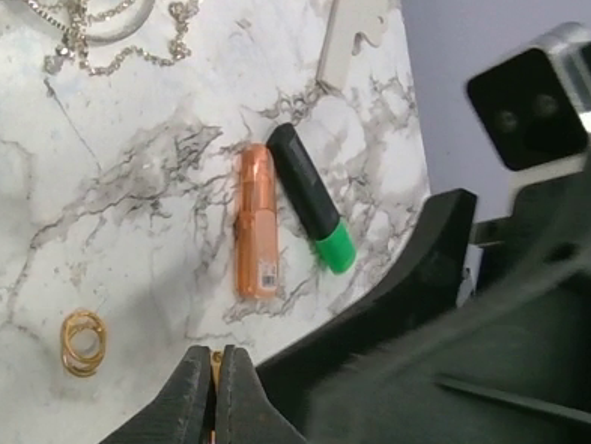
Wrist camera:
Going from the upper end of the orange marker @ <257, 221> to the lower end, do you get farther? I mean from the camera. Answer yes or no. no
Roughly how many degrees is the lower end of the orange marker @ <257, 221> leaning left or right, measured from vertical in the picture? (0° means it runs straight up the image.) left by 2°
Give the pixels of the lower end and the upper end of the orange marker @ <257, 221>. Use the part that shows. <254, 297> and <260, 143>
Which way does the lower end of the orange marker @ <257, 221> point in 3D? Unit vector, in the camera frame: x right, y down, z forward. [-0.03, 0.99, -0.17]
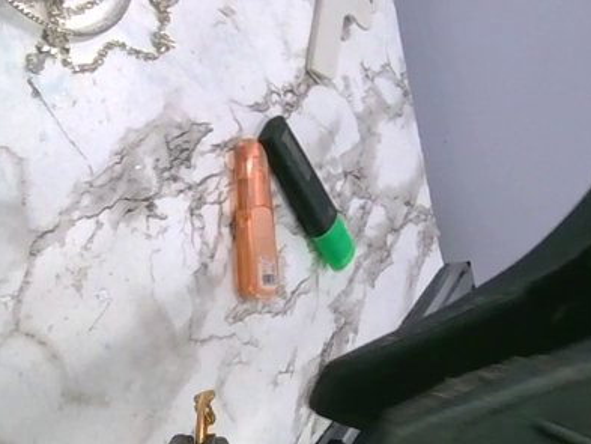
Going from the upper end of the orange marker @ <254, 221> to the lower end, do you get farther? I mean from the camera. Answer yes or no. no
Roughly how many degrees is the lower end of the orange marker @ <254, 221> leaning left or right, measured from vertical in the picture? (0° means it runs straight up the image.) right by 3°
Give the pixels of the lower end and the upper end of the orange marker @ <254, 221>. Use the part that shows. <259, 299> and <250, 140>
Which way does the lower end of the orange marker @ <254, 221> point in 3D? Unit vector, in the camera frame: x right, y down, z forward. [0.06, 0.98, -0.17]
